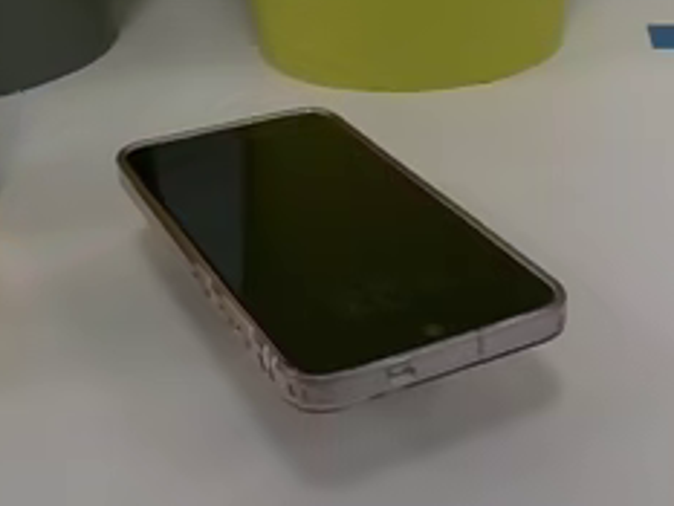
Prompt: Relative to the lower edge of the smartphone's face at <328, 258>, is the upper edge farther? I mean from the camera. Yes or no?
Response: Yes.

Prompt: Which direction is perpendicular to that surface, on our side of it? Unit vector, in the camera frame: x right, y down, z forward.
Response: [-0.07, -0.88, -0.48]

